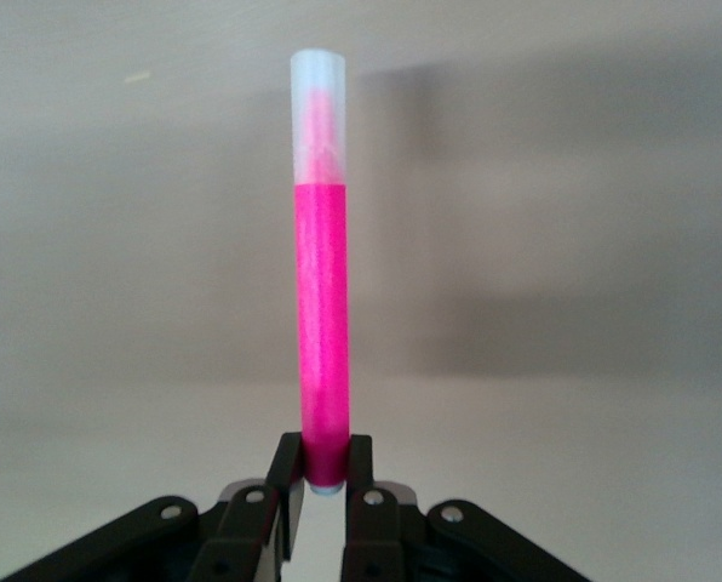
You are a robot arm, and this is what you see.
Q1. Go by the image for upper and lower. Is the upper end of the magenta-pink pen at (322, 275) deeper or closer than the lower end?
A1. Closer.

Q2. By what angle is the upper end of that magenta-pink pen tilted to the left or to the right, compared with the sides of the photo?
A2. Left by 2 degrees.

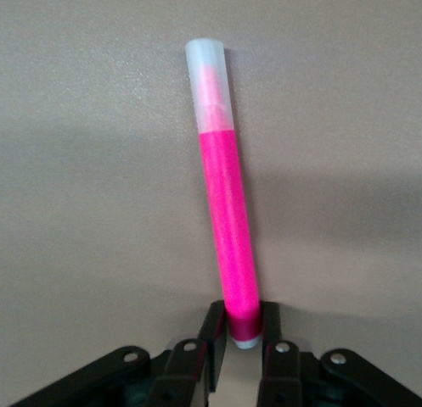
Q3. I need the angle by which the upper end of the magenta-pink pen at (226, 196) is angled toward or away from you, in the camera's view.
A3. Toward by 8 degrees.

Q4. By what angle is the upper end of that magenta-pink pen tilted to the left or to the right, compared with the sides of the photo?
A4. Left by 8 degrees.

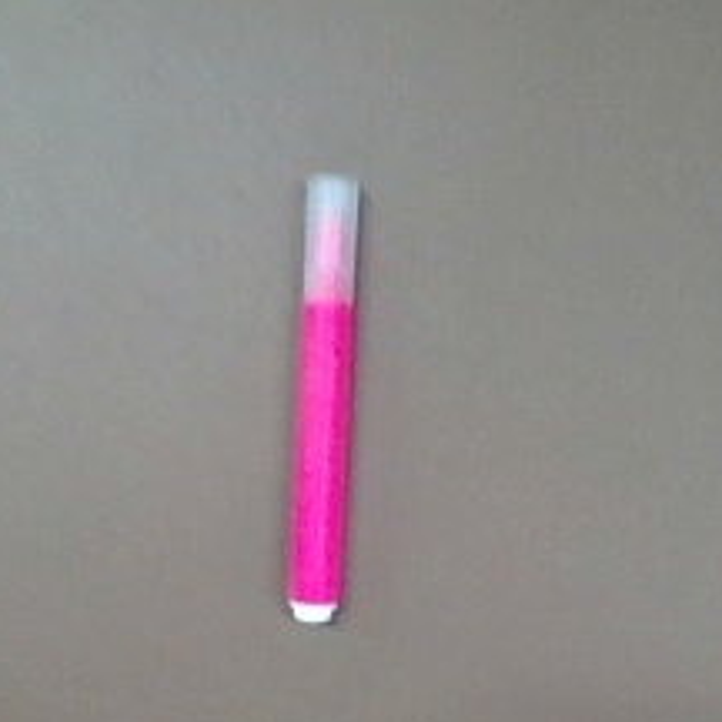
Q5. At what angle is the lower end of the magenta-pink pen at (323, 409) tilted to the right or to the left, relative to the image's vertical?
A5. Left by 2 degrees.

